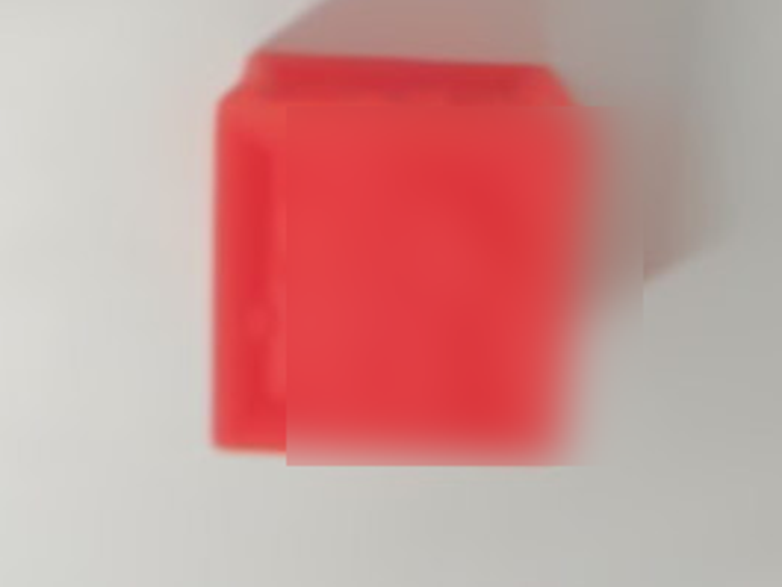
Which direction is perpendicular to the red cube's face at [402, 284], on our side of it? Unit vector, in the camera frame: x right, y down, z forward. (0.03, 0.24, -0.97)
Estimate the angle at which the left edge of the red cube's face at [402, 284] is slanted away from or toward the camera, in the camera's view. 2° toward.
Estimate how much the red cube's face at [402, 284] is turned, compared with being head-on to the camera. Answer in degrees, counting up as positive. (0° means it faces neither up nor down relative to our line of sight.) -14
